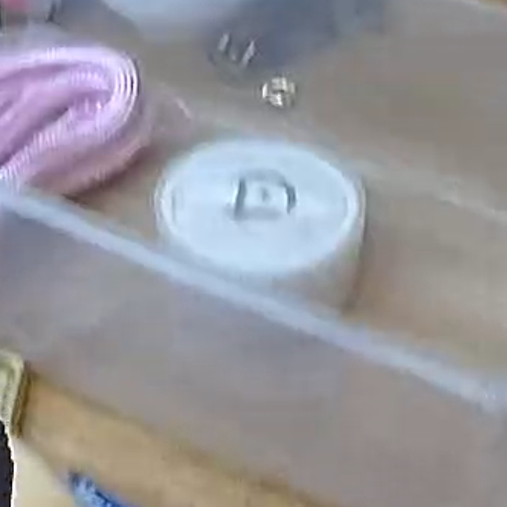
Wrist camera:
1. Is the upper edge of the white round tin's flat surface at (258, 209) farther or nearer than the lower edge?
farther
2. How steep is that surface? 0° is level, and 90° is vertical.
3 degrees
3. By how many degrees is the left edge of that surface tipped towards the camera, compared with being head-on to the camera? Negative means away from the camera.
2
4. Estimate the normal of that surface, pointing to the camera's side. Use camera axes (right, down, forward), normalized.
[0.02, -0.70, -0.71]
